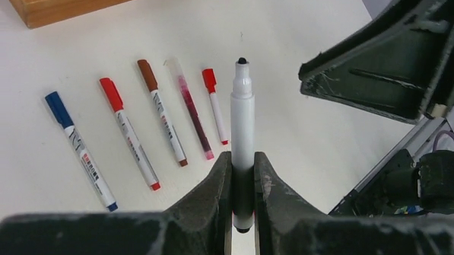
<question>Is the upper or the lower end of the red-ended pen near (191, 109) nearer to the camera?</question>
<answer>Lower</answer>
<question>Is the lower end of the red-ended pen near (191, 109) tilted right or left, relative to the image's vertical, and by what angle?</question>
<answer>22 degrees right</answer>
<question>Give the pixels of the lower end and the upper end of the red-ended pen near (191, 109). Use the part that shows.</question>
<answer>(211, 159) and (171, 59)</answer>
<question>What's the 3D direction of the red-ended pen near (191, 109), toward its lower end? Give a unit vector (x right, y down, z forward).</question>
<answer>[0.37, 0.92, -0.10]</answer>
